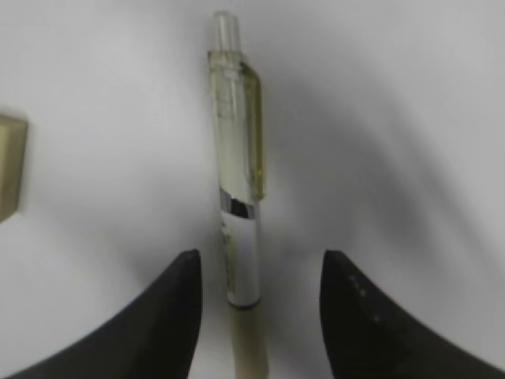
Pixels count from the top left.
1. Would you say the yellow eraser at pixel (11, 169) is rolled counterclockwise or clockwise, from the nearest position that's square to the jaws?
Clockwise
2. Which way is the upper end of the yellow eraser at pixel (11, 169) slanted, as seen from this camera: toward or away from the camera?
Toward
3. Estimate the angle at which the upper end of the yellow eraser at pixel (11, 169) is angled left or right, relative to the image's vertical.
Right by 4 degrees
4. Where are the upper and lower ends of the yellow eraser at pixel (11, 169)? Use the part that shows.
(15, 116) and (7, 222)
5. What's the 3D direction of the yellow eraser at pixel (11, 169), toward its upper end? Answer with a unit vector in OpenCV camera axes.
[0.23, -0.93, -0.30]
